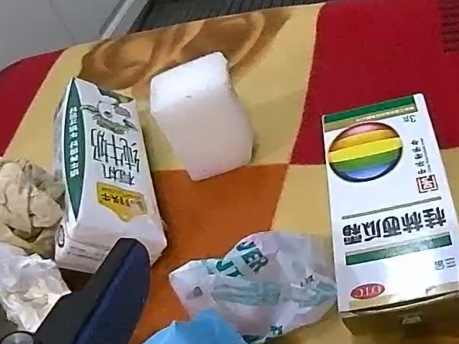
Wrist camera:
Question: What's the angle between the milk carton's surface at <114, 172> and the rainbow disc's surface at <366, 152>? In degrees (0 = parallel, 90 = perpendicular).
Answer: 57°

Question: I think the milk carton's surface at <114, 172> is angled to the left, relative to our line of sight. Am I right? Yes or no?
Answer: no

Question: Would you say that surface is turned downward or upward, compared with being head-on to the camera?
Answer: upward

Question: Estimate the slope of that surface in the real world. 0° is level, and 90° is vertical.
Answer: 56°

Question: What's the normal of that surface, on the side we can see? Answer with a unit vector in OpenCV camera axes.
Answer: [0.54, -0.68, -0.49]

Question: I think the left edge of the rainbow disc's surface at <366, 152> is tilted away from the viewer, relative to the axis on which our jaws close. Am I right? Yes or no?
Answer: yes

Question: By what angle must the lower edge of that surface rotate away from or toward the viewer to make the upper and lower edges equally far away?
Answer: turn it 39° away from the viewer

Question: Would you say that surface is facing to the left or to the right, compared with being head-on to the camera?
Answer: to the left

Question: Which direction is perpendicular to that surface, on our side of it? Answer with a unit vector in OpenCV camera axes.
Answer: [-0.38, -0.60, -0.71]

